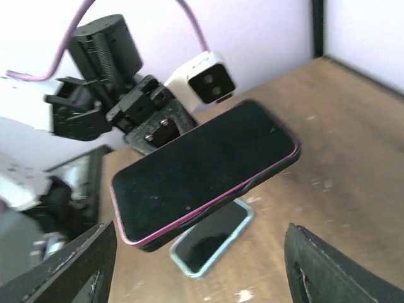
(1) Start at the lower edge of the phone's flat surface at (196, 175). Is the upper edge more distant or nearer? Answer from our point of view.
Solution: more distant
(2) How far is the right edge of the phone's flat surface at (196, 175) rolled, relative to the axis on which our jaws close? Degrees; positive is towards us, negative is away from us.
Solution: 15
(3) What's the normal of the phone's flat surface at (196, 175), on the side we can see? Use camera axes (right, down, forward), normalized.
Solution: (-0.27, -0.56, -0.78)
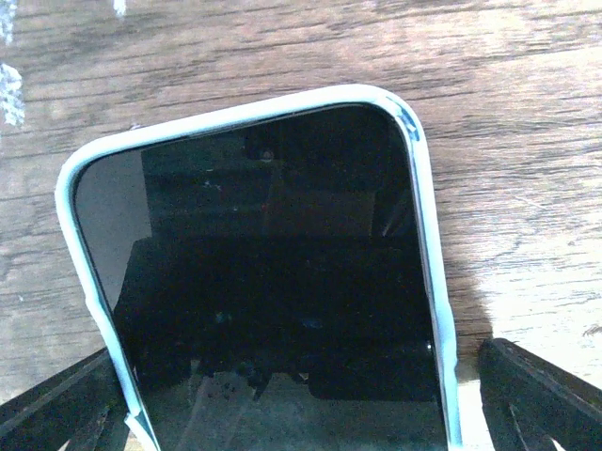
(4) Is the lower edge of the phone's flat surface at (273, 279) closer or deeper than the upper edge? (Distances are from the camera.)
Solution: deeper
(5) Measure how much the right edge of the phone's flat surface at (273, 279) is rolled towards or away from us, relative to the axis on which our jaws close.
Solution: 0°
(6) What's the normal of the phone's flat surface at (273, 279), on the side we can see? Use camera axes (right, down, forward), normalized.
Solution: (-0.02, 0.22, -0.98)
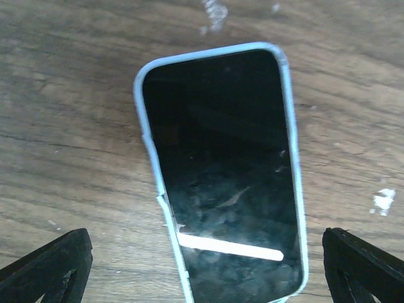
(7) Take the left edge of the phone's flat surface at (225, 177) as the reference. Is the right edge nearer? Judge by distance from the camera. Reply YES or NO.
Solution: NO
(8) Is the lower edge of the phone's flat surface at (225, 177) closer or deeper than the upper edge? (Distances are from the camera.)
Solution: deeper
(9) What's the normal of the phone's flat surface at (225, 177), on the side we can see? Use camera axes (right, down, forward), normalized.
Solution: (0.15, 0.19, -0.97)
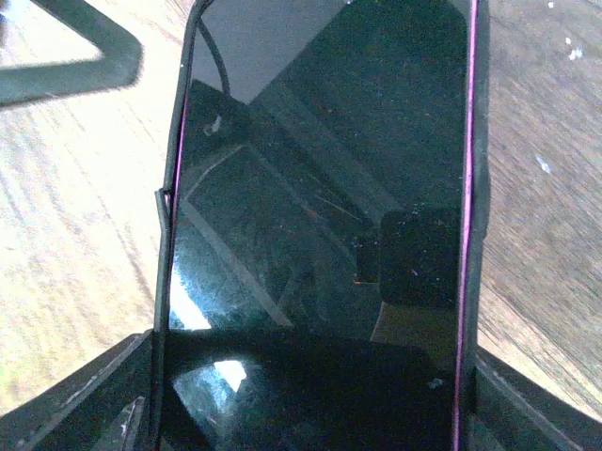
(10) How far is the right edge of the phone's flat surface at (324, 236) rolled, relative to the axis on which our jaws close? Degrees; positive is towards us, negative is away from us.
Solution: 13
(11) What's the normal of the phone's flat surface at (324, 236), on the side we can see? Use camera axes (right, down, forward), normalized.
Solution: (-0.24, -0.09, -0.97)
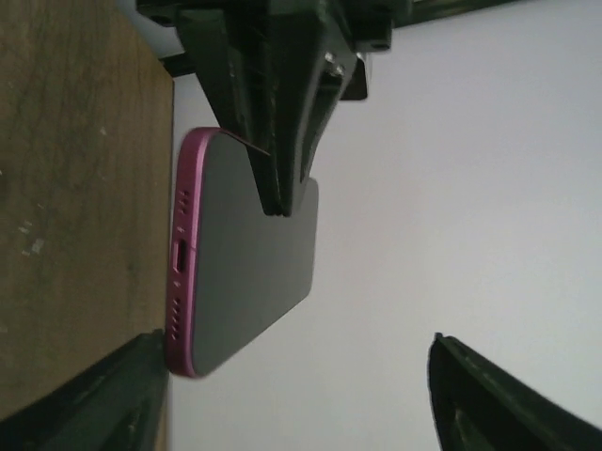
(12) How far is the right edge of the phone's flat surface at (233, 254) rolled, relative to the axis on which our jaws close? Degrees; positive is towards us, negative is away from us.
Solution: -77
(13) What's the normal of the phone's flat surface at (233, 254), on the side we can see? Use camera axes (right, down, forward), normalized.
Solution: (0.97, 0.06, -0.22)
